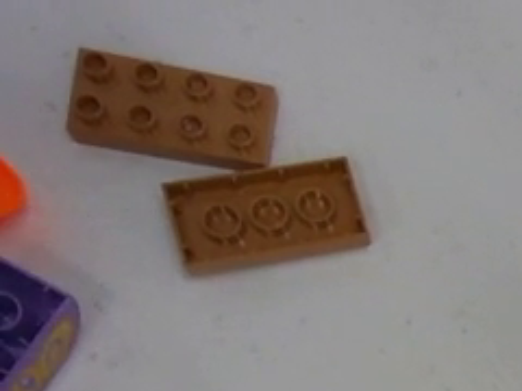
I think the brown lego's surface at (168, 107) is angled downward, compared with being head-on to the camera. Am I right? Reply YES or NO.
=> NO
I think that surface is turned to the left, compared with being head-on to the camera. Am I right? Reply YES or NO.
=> YES
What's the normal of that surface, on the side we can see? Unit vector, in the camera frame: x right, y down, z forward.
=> x=-0.17, y=-0.44, z=-0.88
